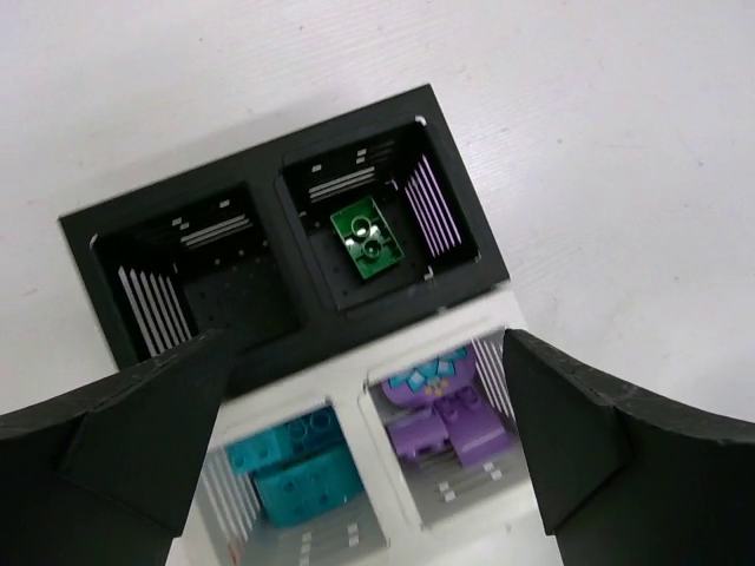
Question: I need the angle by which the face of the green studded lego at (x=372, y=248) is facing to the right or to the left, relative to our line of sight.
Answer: Left by 5°

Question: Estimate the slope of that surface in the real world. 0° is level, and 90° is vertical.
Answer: 9°

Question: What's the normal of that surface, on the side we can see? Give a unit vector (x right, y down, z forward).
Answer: (-0.07, -0.05, -1.00)

